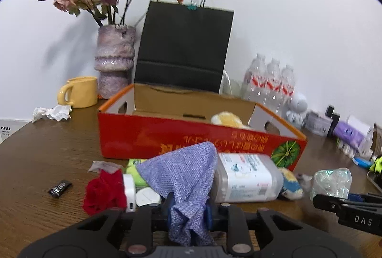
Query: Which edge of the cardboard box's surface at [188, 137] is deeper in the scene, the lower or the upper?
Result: lower
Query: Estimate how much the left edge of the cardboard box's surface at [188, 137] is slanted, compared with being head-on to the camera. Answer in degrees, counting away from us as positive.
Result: -5
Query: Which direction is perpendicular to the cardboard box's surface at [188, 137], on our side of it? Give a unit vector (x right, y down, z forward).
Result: [0.08, 0.45, -0.89]
